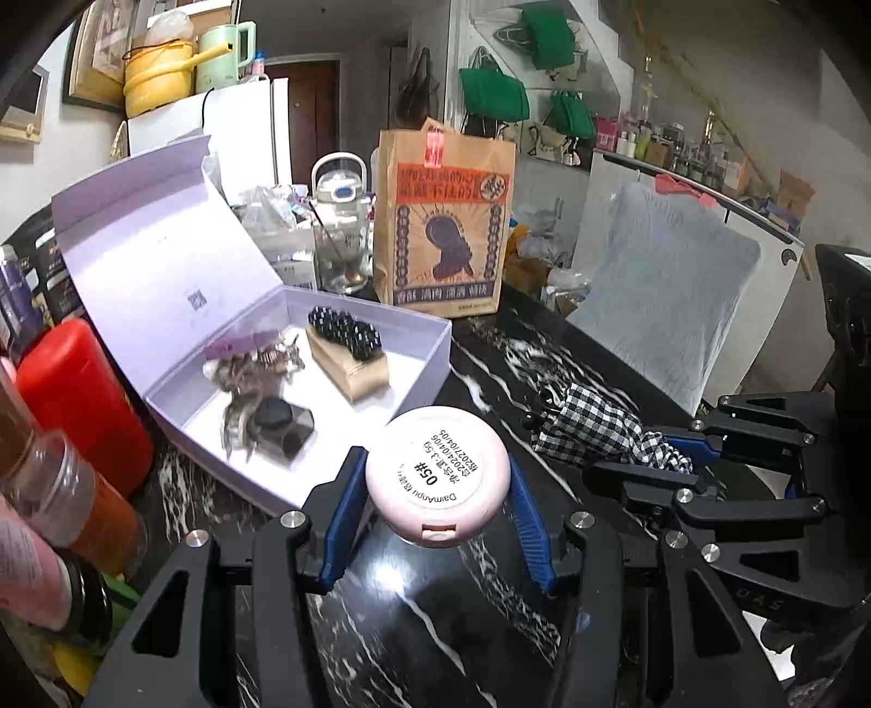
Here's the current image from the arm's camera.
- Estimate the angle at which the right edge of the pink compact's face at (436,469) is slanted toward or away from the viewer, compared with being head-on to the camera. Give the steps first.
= Normal (right, down, forward): x=0.04, y=-0.69, z=-0.72
Result: 3 deg away from the viewer
